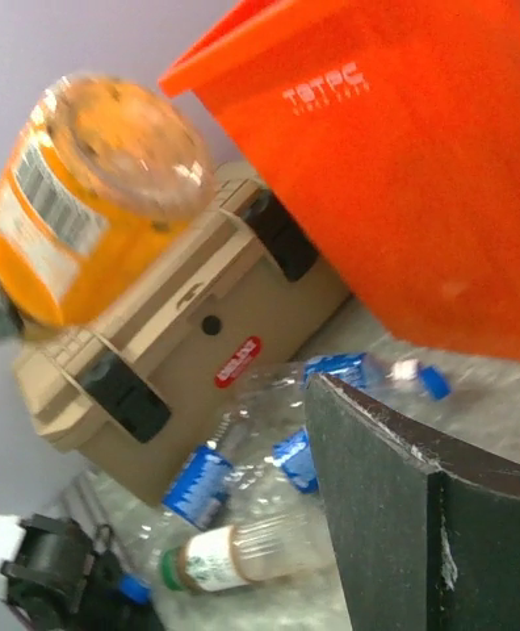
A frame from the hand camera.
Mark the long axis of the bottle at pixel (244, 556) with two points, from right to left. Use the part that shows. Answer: (330, 533) and (159, 577)
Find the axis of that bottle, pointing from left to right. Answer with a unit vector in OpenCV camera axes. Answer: x=0.84, y=-0.42, z=-0.35
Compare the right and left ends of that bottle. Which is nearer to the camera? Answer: Right.
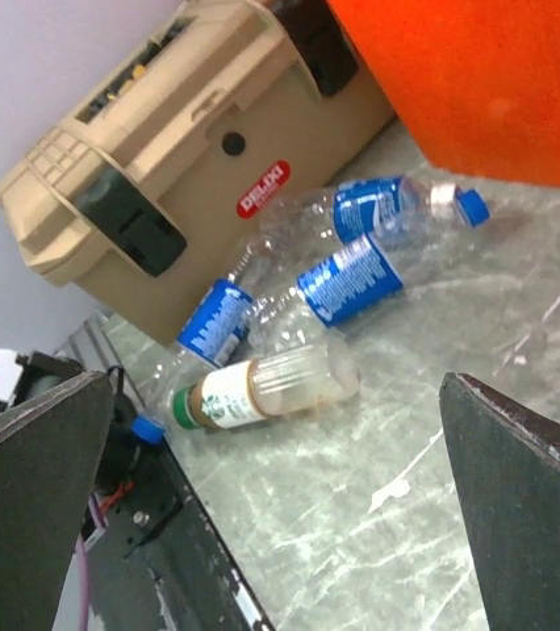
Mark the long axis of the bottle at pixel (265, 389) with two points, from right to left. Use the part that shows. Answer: (356, 364) and (172, 414)
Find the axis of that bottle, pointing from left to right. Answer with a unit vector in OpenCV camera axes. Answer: x=0.85, y=-0.28, z=-0.44
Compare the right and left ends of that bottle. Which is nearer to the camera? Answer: Right.
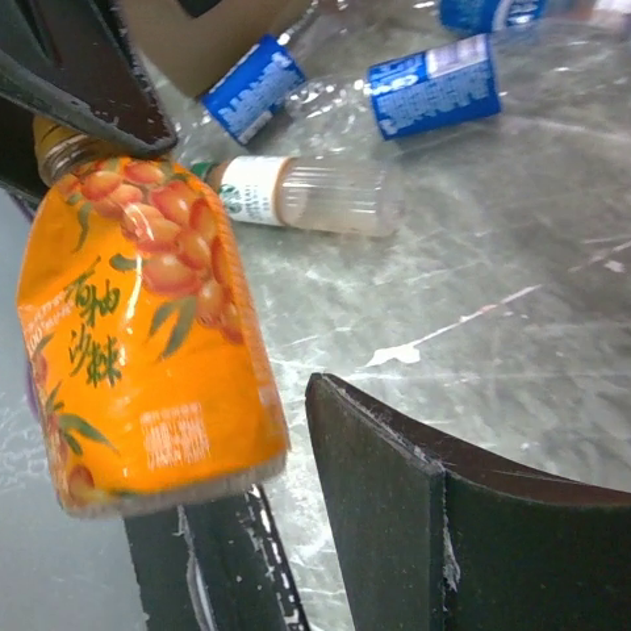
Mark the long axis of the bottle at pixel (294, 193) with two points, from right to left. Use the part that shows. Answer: (404, 208) and (191, 179)
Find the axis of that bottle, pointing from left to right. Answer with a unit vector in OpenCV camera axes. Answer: x=0.90, y=0.24, z=-0.35
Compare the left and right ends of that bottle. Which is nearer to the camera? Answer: Right.
